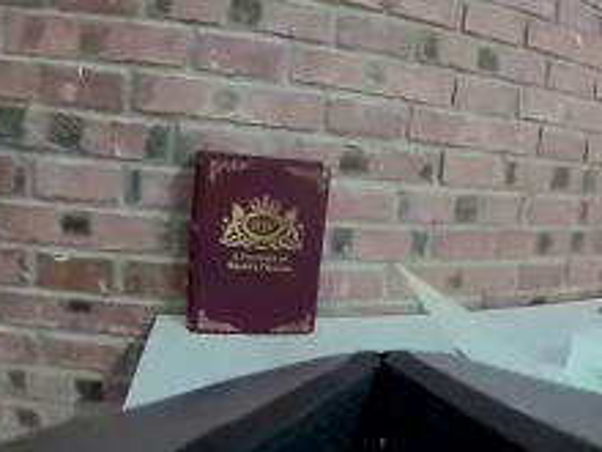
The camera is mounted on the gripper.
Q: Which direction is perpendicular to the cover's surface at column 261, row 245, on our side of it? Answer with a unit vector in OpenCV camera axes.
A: x=0.14, y=0.24, z=-0.96
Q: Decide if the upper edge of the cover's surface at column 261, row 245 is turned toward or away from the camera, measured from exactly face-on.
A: Toward
